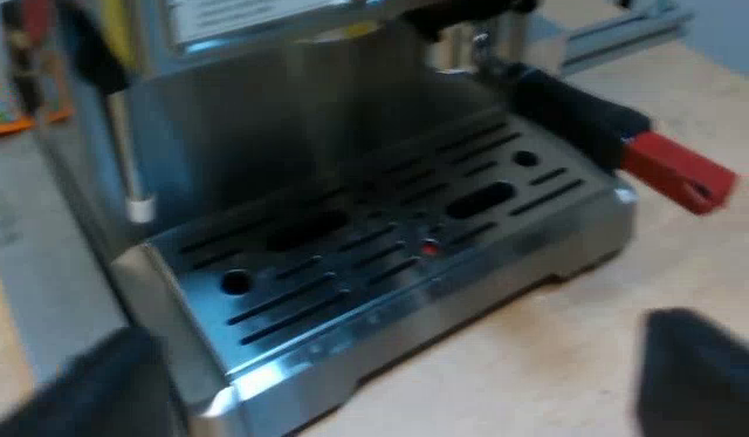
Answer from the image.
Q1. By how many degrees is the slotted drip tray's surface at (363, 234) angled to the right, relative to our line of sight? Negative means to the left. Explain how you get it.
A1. Normal (right, down, forward): (0.06, -0.74, -0.67)
Result: 4

